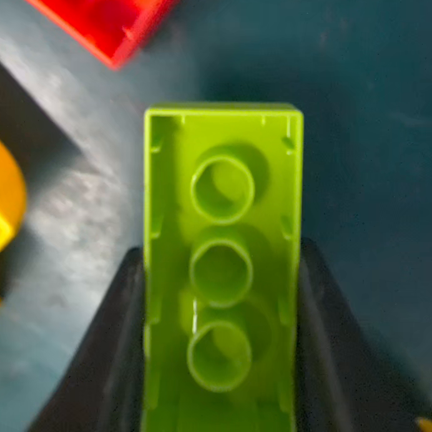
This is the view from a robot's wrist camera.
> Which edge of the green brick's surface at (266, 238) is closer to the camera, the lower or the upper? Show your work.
Normal (right, down, forward): (-0.06, 0.31, -0.95)
Result: Upper
